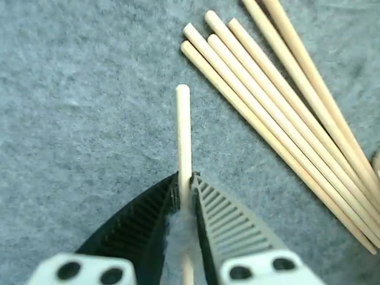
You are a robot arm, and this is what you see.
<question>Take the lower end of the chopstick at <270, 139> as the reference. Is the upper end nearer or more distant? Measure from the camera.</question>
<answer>Nearer</answer>
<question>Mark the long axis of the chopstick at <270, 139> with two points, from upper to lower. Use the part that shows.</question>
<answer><182, 43> and <375, 253></answer>
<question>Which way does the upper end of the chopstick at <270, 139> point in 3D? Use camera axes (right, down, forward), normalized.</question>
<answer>[-0.70, -0.67, -0.27]</answer>
